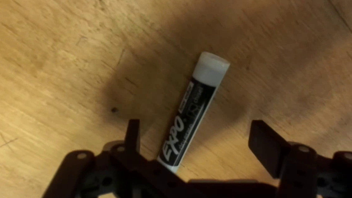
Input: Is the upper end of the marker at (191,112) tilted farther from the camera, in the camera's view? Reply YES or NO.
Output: NO
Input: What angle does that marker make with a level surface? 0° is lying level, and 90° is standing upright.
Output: 0 deg
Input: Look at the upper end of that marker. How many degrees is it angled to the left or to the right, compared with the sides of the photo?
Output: 23 deg to the right
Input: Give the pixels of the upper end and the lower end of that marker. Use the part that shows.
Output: (215,55) and (166,169)
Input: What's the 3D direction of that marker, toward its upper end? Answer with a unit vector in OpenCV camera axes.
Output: (0.33, -0.87, -0.37)
